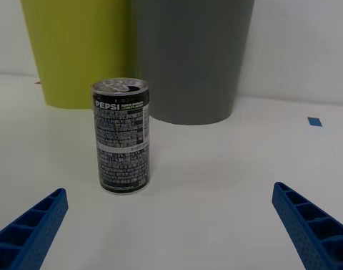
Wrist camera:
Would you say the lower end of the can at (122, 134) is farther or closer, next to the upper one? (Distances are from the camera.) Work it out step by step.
Ends: lower (126, 192); upper (118, 78)
Axis, upper to lower (right, down, forward): [-0.01, 0.90, 0.44]
Result: Farther
